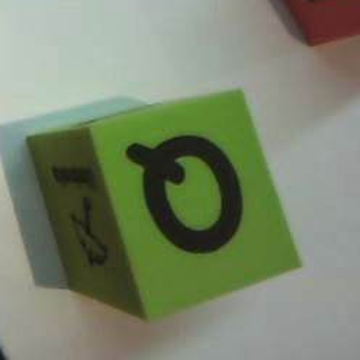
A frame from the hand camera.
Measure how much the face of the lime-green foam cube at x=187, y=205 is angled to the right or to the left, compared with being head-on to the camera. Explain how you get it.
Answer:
Normal (right, down, forward): [0.53, -0.03, -0.85]
Result: Right by 32 degrees.
